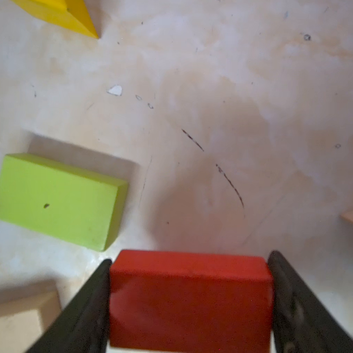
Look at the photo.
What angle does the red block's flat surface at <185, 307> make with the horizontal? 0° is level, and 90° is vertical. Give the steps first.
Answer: Normal (right, down, forward): x=-0.06, y=0.15, z=-0.99
Up: x=-0.12, y=0.10, z=-0.99
Result: 5°.
